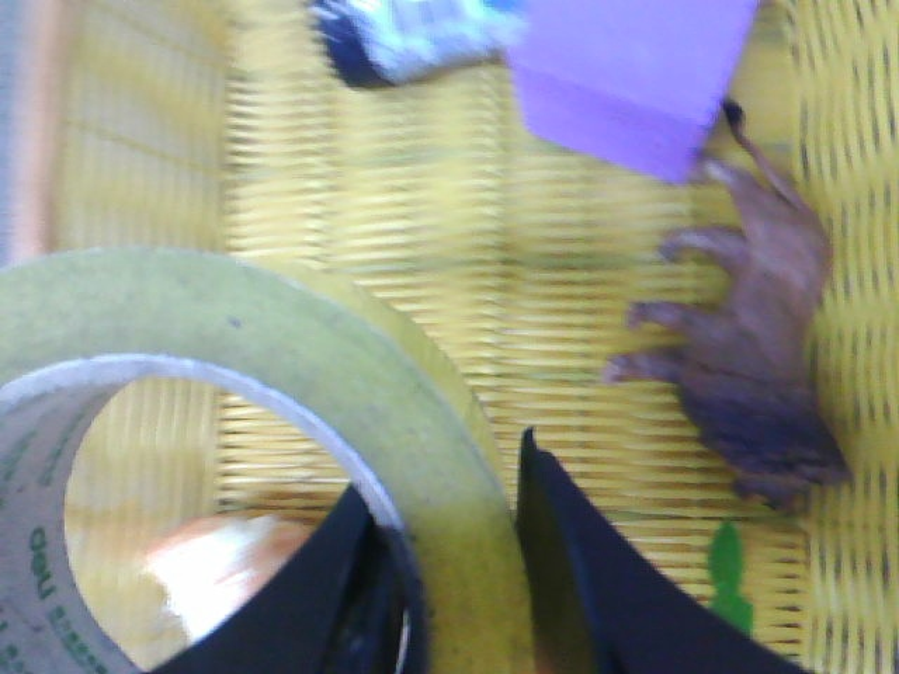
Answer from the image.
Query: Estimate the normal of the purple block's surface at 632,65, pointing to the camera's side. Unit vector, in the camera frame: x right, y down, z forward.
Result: [-0.18, 0.03, -0.98]
